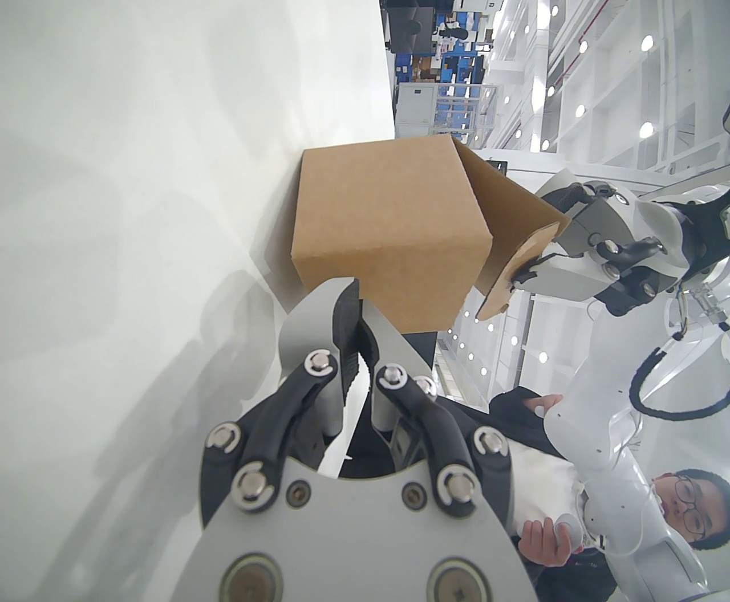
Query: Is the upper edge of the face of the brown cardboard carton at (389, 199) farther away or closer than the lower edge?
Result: farther away
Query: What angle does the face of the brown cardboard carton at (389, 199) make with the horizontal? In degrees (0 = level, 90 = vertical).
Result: 88 degrees
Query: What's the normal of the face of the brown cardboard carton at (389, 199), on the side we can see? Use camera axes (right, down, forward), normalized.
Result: (-0.04, -0.49, -0.87)
